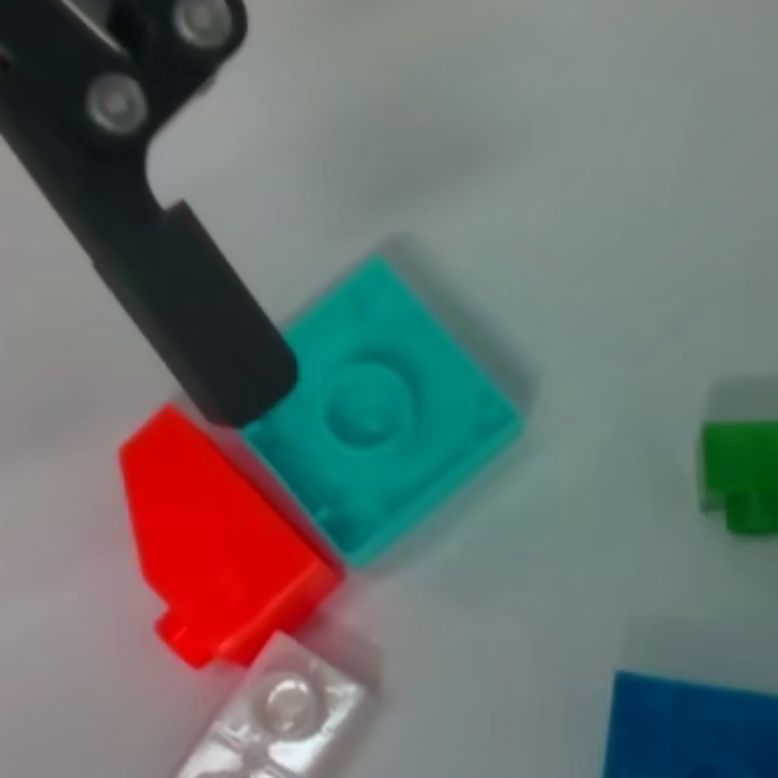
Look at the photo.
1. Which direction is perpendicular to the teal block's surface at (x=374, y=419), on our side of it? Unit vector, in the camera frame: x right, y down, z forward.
x=-0.09, y=-0.18, z=-0.98
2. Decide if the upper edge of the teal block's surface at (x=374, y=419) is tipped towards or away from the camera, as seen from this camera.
away from the camera
